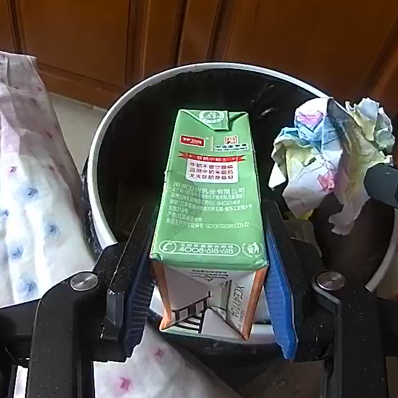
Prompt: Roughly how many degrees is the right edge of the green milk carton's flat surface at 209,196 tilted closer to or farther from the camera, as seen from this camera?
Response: farther by 1°

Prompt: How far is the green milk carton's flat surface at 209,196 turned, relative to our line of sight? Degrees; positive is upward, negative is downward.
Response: 46

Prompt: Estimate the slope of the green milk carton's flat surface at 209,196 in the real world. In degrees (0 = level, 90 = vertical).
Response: 17°

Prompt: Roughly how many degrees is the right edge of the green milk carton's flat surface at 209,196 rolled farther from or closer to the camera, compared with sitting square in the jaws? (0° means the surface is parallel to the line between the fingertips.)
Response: 0°

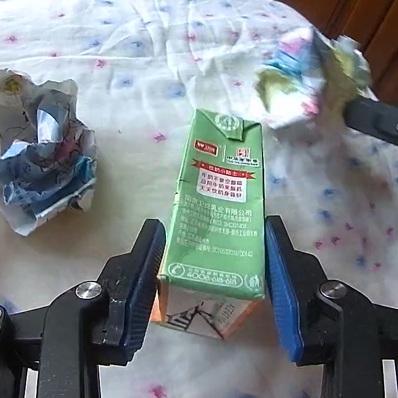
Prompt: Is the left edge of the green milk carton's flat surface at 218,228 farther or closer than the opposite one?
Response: closer

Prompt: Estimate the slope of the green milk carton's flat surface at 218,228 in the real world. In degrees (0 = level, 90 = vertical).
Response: 11°

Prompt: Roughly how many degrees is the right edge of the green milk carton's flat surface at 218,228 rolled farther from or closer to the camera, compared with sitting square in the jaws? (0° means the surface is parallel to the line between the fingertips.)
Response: farther by 8°

